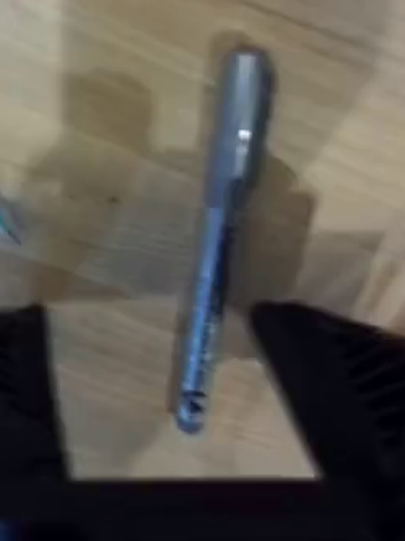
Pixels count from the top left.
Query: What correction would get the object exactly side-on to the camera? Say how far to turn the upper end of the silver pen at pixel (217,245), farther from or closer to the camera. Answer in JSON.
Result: {"turn": "farther", "degrees": 33}
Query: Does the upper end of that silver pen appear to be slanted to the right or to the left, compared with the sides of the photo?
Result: Right
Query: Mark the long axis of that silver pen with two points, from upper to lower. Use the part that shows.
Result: (251,48) and (185,431)
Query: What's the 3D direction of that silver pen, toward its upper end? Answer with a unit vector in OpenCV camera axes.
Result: (0.13, -0.84, -0.53)
